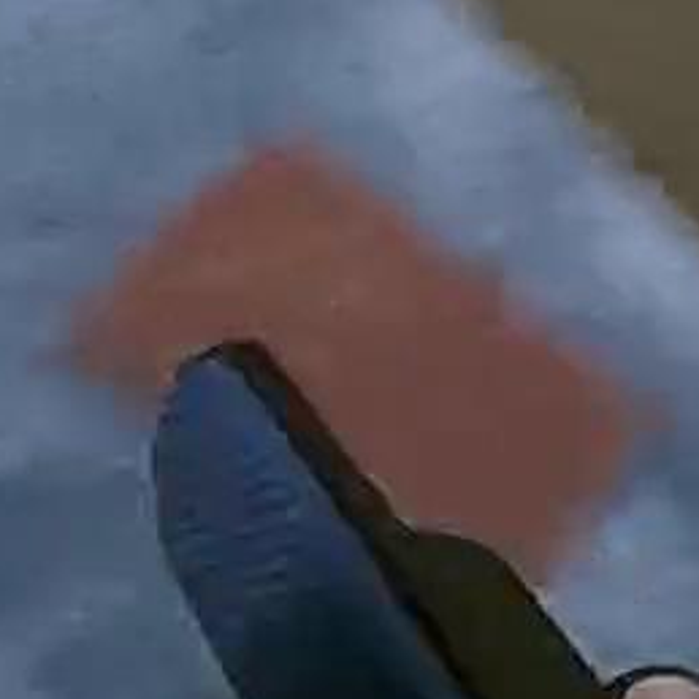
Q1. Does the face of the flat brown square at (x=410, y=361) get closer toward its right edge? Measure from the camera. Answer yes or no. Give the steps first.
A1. Normal (right, down, forward): (0.36, -0.54, -0.76)
Result: No

